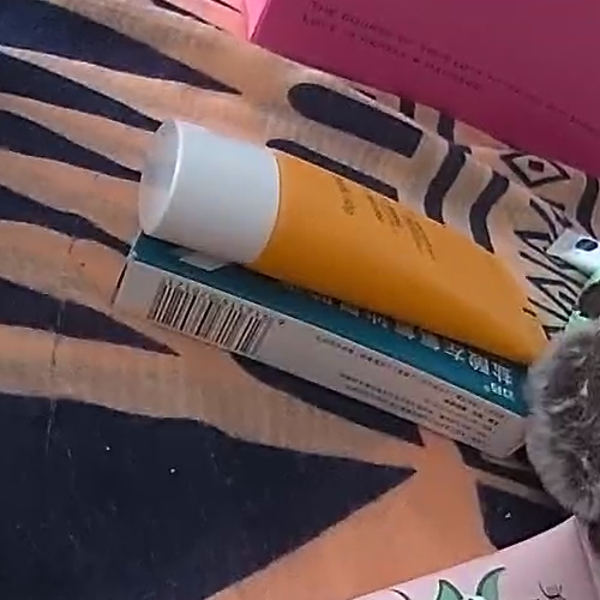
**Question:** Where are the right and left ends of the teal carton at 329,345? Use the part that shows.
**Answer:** 532,427 and 121,274

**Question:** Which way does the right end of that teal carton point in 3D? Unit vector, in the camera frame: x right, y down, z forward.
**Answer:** x=0.91, y=0.34, z=0.24

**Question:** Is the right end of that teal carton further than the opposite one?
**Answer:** yes

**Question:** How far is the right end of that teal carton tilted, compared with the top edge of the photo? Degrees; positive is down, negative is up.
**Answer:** 20

